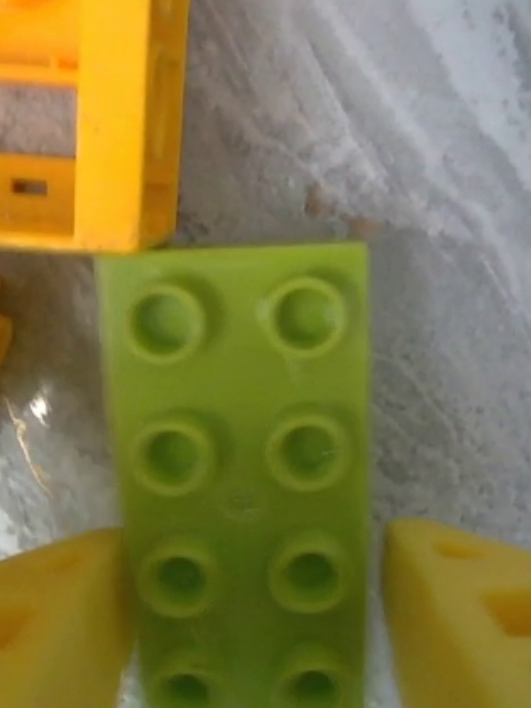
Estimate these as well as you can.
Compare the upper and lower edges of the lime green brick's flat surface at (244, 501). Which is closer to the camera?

The upper edge.

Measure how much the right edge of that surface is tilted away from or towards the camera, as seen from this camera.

1 degree away from the camera.

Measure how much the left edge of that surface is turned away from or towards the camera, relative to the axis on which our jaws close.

1 degree towards the camera.

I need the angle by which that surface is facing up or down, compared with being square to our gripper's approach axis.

16 degrees up.

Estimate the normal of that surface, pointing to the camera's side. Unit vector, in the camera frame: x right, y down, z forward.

(0.04, 0.24, -0.97)

